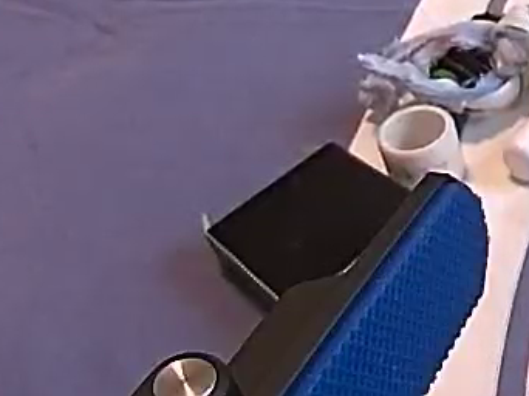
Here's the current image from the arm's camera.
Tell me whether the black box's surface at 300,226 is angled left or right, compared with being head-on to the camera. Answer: left
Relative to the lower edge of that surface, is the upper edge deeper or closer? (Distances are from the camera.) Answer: deeper
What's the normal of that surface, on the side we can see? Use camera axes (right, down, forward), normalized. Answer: x=-0.38, y=-0.72, z=-0.58
